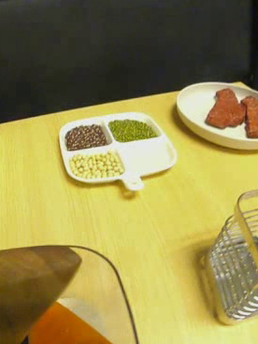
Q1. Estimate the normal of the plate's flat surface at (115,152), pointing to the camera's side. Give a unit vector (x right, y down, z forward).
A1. [0.02, -0.73, -0.68]

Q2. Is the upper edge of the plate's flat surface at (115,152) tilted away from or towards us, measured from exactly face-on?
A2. Away.

